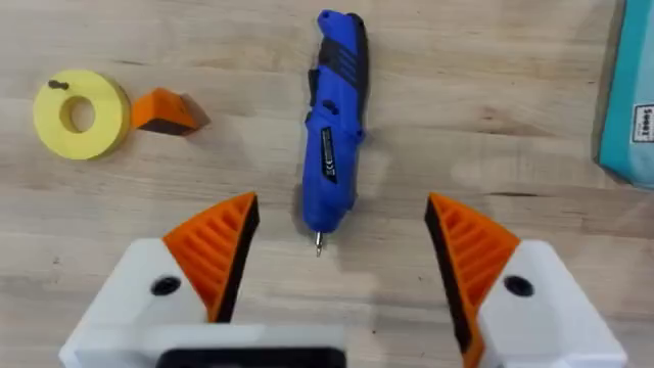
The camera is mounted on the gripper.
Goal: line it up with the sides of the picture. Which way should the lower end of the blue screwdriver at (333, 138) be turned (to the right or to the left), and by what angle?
turn it 6 deg to the right
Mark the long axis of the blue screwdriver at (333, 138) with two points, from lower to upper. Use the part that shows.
(320, 256) and (347, 12)
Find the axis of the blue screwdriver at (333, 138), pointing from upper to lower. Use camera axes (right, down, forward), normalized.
[-0.11, 0.99, 0.01]
